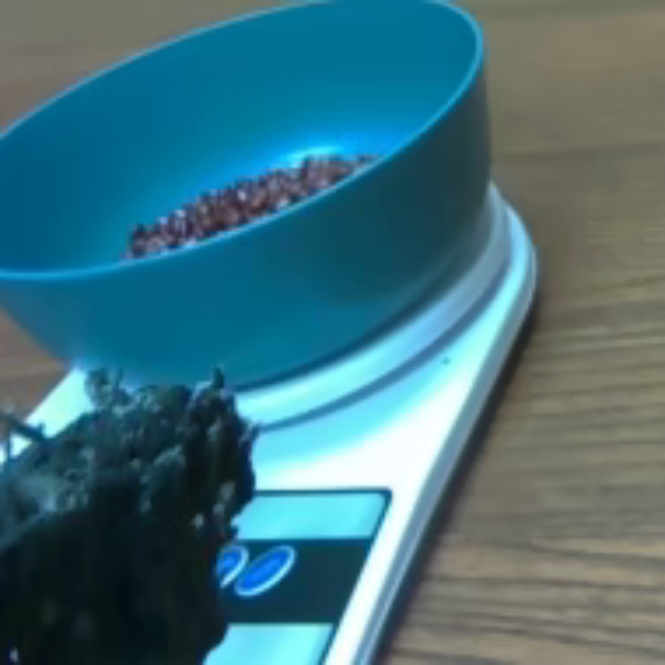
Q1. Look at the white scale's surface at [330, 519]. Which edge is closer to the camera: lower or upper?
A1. Lower.

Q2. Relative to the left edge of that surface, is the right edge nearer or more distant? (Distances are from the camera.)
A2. Nearer.

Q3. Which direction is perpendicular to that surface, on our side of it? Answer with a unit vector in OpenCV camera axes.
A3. [-0.37, -0.69, -0.62]

